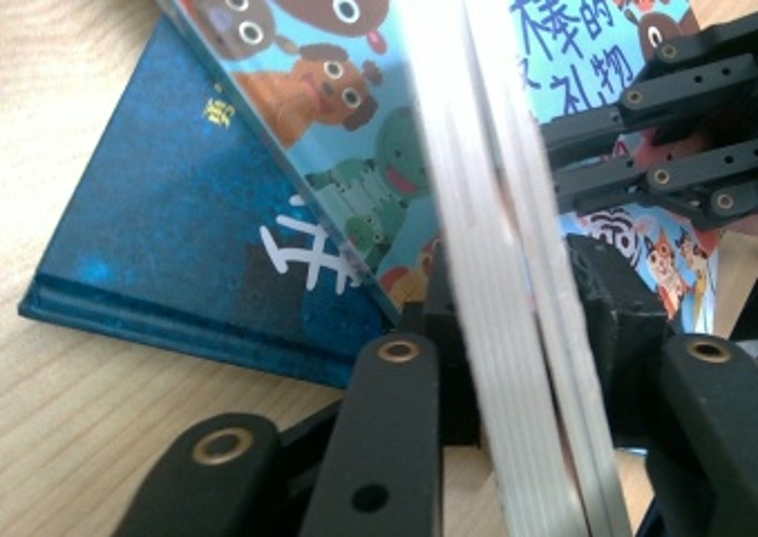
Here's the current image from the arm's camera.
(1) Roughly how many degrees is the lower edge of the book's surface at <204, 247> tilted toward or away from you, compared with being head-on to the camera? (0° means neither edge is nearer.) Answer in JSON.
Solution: {"direction": "toward", "degrees": 7}
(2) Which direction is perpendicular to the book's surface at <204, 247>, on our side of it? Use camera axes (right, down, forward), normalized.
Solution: (0.40, -0.09, -0.91)
